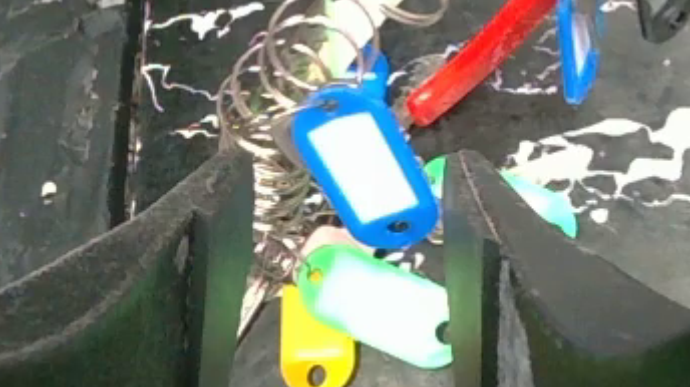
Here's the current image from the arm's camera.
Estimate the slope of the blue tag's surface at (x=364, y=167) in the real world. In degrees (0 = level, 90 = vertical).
62 deg
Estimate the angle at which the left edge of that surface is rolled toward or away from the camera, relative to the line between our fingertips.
1 deg toward the camera
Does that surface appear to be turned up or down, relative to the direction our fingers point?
Up
